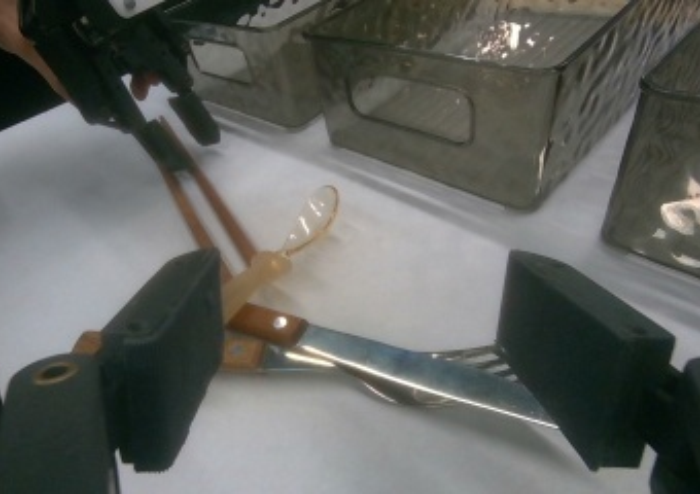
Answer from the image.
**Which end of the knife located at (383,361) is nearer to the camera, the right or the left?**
The right end.

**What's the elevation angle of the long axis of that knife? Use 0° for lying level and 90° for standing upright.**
3°.

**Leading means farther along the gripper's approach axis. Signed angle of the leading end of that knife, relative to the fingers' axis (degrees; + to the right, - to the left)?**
-65

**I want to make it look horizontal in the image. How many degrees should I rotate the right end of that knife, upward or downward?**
Turn it upward by 17°.

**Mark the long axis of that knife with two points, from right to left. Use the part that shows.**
(557,412) and (232,316)

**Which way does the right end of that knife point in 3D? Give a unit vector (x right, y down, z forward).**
(0.93, 0.19, -0.32)

